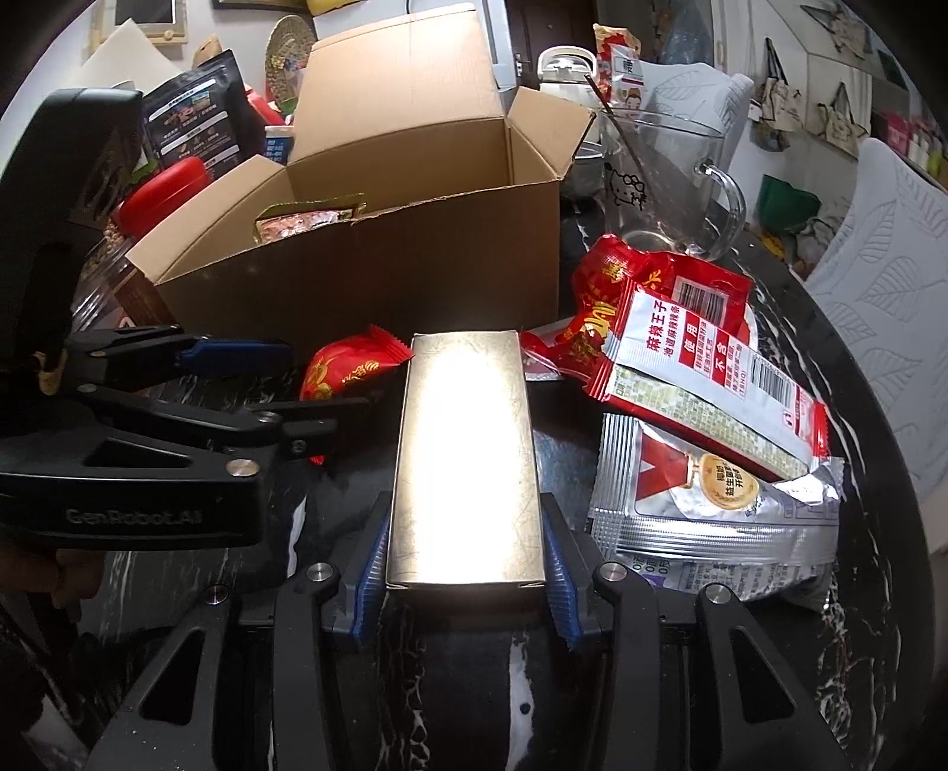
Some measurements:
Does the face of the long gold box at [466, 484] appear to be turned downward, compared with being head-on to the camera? No
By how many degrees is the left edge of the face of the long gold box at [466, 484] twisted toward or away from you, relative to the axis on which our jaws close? Away by 4°
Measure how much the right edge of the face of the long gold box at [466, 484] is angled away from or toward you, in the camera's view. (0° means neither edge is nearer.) Toward by 5°
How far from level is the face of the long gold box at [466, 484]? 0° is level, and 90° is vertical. 4°
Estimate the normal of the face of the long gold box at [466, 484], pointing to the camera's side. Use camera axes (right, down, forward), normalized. [-0.06, -0.66, -0.75]
